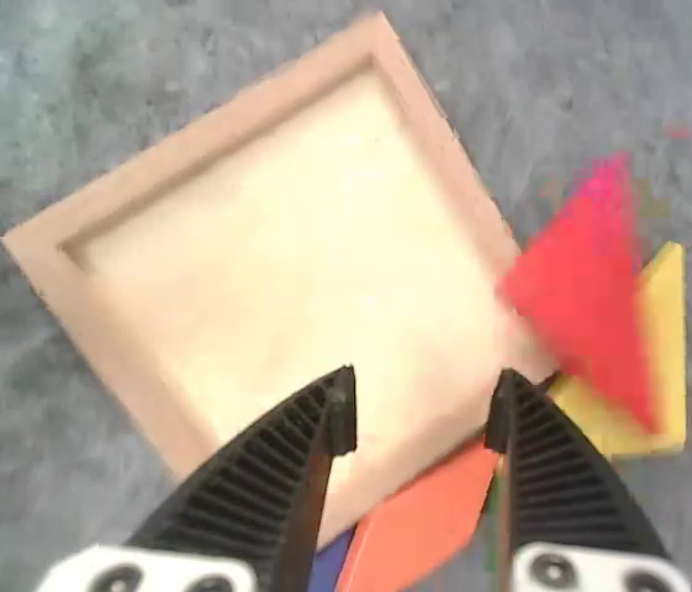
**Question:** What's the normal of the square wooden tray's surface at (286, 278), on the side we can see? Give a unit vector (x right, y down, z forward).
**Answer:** [0.09, 0.04, -0.99]

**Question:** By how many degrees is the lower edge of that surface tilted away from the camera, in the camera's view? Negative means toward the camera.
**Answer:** 0

